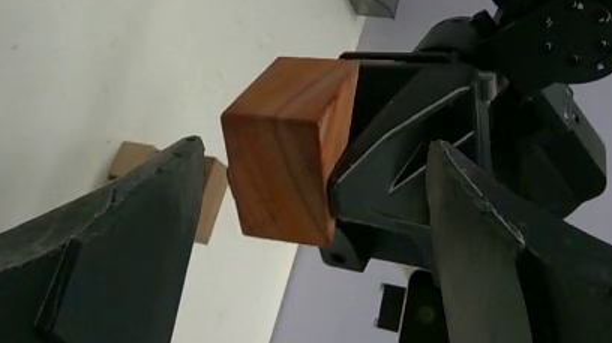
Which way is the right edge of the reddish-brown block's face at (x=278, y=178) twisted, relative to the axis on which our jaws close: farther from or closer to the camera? closer to the camera
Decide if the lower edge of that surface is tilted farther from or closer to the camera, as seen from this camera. farther from the camera
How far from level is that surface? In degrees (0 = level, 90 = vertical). 84°
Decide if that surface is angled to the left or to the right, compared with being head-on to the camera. to the left
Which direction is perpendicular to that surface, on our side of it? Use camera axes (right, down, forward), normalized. x=-0.31, y=0.50, z=-0.81
